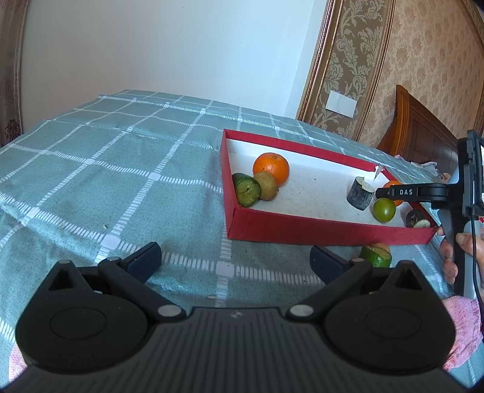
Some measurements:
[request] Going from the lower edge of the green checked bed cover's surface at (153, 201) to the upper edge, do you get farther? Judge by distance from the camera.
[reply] Yes
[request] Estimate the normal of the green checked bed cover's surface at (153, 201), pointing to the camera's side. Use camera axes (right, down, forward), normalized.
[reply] x=0.24, y=-0.81, z=-0.54
